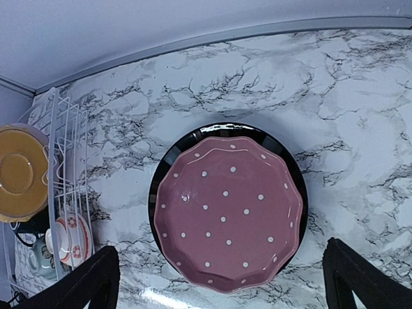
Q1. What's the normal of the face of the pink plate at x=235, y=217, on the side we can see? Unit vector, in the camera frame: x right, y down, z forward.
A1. x=-0.47, y=-0.20, z=-0.86

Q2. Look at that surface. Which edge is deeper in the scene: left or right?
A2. left

